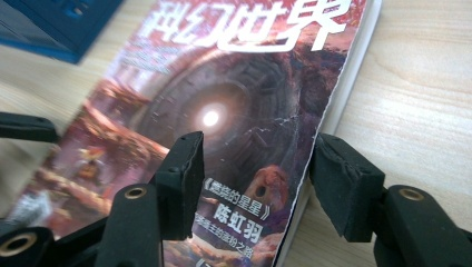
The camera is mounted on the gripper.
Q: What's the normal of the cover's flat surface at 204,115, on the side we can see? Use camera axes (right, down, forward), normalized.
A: x=-0.32, y=-0.40, z=-0.86
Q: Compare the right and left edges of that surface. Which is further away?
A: left
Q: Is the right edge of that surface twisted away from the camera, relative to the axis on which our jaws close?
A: no
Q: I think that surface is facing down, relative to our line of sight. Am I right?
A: no
